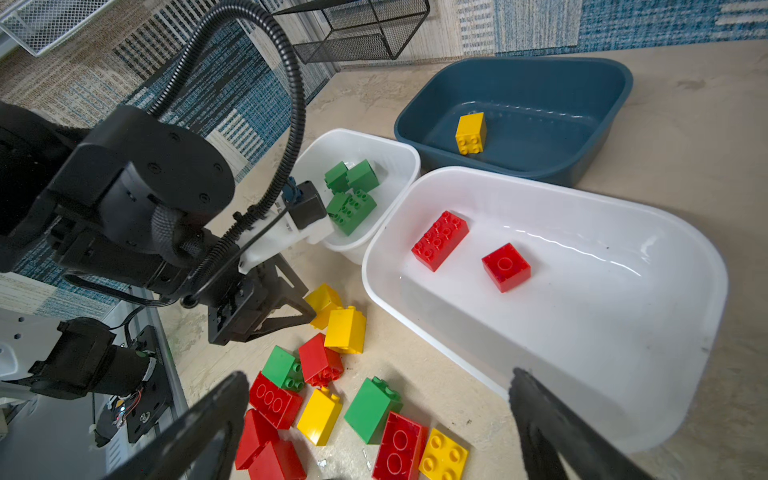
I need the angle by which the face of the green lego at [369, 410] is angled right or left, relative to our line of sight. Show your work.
Normal (right, down, forward): [-0.42, -0.53, -0.73]
Result: left by 28 degrees
